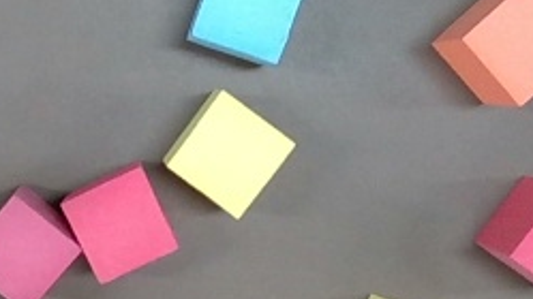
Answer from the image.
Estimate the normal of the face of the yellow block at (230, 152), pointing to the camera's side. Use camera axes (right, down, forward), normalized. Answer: x=0.12, y=0.11, z=-0.99
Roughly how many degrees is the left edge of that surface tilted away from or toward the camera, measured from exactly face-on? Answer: toward by 5 degrees
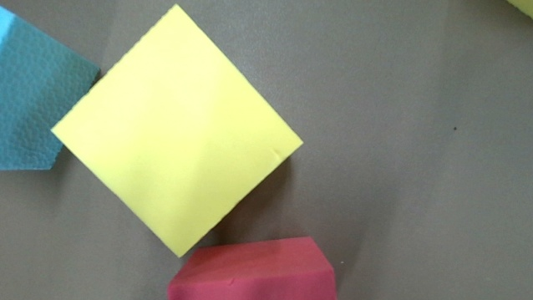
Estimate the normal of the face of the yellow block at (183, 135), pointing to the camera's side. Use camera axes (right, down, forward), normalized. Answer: x=0.03, y=-0.04, z=-1.00
